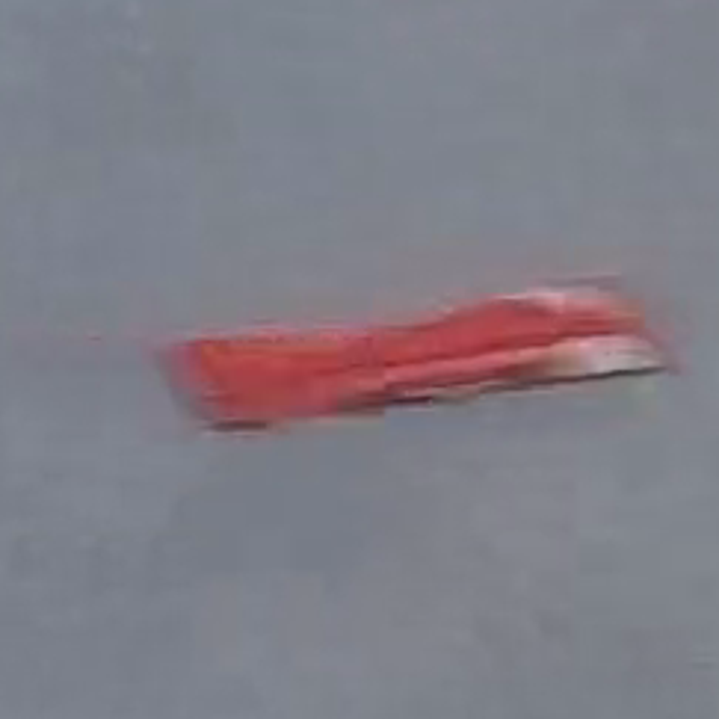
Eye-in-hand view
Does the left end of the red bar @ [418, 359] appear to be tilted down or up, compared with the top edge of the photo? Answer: Down.
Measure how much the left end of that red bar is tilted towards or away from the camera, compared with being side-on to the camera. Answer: 35° towards.
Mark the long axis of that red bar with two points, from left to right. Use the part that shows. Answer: [171, 394] and [663, 323]
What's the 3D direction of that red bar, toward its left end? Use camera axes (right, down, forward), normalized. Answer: (-0.83, 0.11, -0.54)
